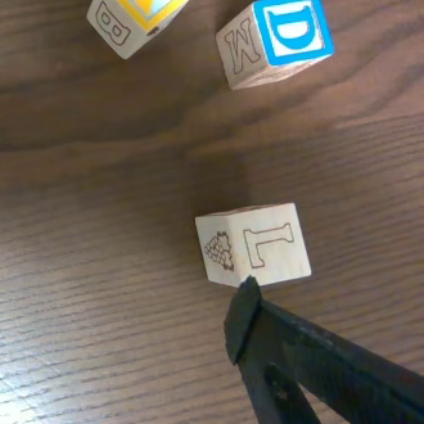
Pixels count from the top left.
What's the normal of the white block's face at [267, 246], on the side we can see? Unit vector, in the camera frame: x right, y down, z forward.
[0.45, -0.06, -0.89]
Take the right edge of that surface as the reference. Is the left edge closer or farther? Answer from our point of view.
closer
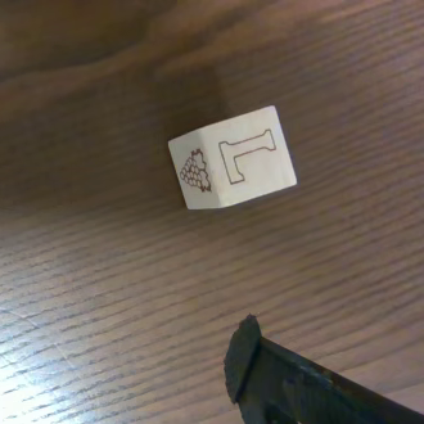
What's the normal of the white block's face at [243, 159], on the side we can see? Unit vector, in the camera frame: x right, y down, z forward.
[0.45, -0.02, -0.89]
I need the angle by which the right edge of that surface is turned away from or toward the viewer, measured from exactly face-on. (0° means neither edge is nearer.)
30° away
